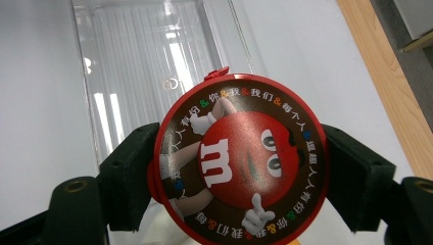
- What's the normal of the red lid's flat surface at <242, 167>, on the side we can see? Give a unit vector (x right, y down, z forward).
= x=0.04, y=-0.10, z=-0.99
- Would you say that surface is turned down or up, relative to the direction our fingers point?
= Up
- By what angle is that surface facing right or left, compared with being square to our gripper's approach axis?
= 2° right
